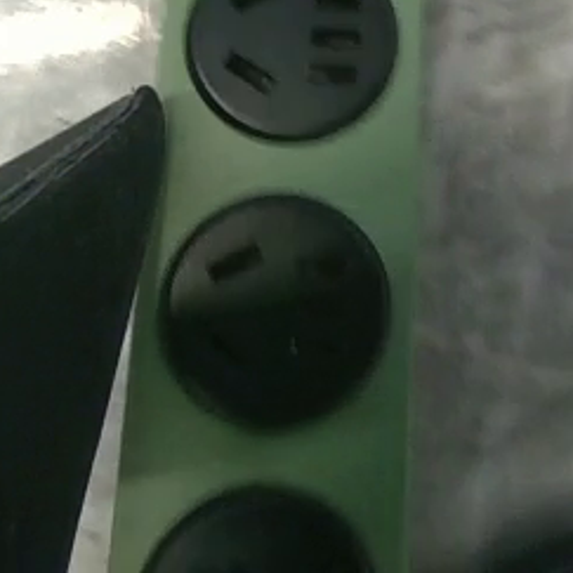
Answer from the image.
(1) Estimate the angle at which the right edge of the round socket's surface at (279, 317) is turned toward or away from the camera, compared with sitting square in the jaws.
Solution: 8 degrees away
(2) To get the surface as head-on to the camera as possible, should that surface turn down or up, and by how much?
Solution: turn it 4 degrees up
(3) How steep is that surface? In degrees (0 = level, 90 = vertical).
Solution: 8 degrees
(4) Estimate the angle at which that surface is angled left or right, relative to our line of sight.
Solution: 0 degrees
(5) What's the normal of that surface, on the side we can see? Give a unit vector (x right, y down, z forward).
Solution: [0.01, 0.04, -1.00]
